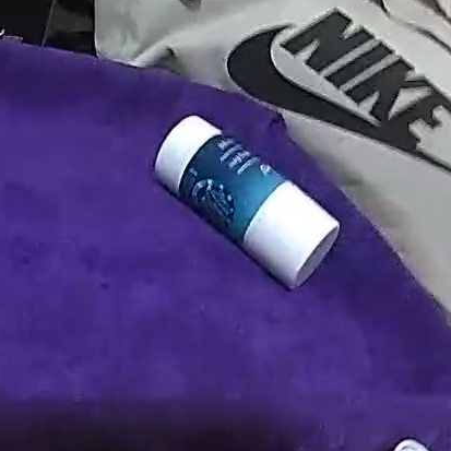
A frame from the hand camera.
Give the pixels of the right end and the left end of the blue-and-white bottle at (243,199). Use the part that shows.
(318,268) and (164,136)
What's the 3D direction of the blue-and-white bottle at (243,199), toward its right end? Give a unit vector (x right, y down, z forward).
[0.74, 0.62, -0.26]
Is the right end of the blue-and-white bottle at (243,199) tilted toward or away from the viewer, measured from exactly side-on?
toward
